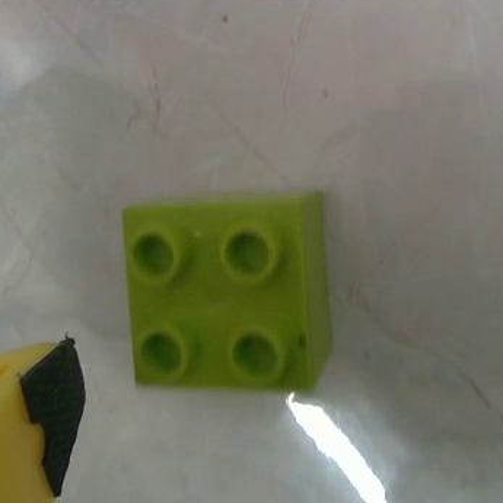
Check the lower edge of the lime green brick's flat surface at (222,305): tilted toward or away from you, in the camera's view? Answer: Away
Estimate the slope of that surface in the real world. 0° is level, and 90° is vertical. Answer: 0 degrees
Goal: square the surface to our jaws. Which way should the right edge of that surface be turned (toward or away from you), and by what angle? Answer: Turn it 12 degrees away from me
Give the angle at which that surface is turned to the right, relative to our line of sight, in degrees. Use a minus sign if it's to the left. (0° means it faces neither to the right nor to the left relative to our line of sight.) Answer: -21
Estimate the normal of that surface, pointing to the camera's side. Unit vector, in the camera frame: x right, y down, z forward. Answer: (-0.30, 0.19, -0.94)
